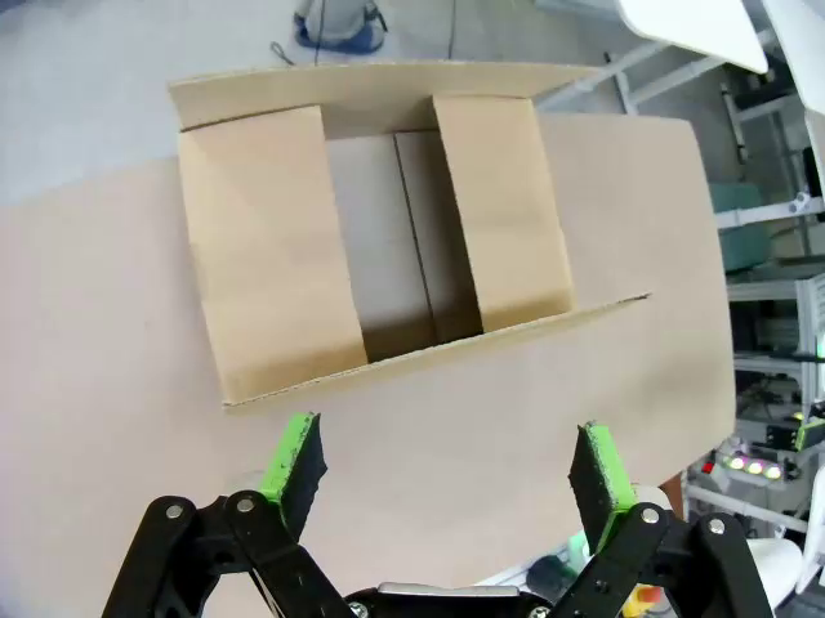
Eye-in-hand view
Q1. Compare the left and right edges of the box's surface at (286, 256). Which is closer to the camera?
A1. left

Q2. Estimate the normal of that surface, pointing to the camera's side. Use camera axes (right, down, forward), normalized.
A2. [0.41, 0.02, -0.91]

